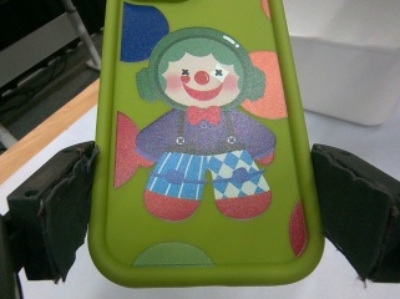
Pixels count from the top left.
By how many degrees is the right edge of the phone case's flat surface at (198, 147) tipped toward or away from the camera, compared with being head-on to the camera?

Away from the camera by 6°

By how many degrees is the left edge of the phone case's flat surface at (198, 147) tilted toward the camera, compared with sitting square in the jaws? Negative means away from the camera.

2

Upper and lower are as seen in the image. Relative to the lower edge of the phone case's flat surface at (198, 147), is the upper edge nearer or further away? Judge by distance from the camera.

Further away

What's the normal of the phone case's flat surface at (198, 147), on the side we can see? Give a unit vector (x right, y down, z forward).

x=0.11, y=-0.30, z=-0.95

